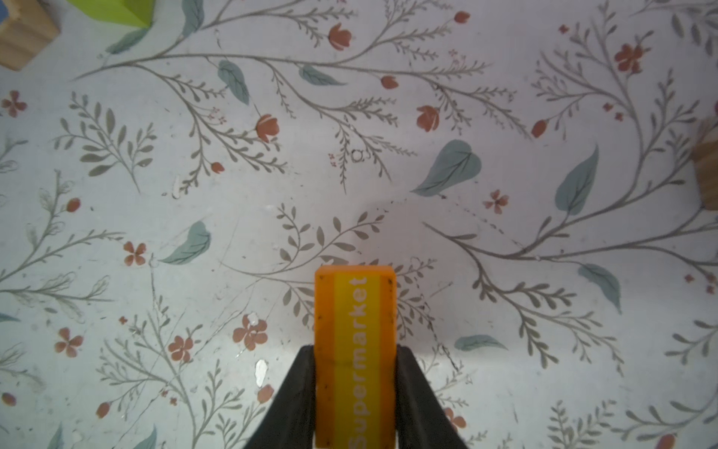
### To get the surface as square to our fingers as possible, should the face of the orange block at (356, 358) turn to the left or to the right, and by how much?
Turn it to the right by 1 deg.

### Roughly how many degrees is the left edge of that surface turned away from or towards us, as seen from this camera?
Away from us by 1 deg.

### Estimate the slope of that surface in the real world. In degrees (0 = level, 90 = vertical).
7 deg.

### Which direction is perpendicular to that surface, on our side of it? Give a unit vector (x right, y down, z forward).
x=0.00, y=-0.08, z=-1.00

